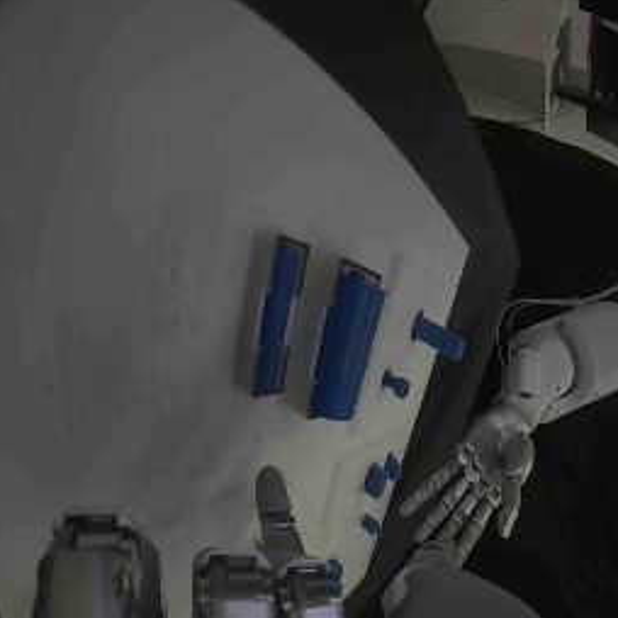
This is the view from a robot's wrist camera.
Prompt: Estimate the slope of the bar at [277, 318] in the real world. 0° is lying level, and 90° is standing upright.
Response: 3 deg

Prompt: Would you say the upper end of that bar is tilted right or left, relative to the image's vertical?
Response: right

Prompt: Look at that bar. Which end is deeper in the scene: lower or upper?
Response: lower

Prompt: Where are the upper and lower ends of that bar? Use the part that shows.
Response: [293, 238] and [264, 397]

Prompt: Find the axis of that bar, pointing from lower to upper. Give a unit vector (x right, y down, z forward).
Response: [0.25, -0.96, -0.15]

